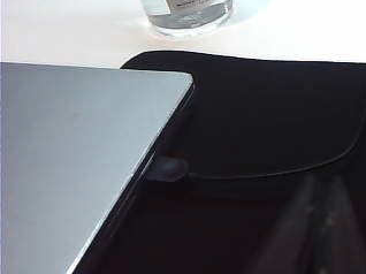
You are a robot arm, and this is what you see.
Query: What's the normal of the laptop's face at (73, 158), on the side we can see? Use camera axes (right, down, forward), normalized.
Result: [-0.24, -0.70, -0.67]
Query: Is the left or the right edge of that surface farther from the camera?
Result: the left edge
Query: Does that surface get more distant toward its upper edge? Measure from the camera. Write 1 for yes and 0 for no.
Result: 1
